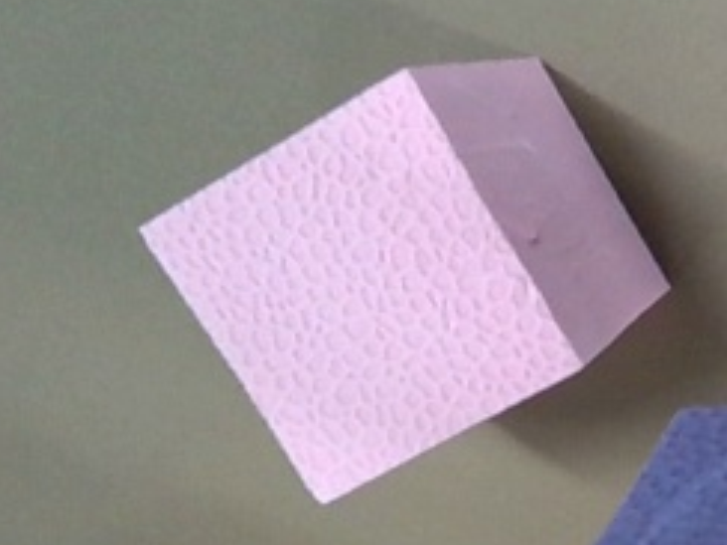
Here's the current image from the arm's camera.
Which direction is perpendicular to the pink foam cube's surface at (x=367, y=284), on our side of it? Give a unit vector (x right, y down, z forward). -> x=-0.47, y=0.20, z=-0.86
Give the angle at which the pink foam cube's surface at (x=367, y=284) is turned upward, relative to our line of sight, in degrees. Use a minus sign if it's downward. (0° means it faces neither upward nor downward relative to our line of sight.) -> -14
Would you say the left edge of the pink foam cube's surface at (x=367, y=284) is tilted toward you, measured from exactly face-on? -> no
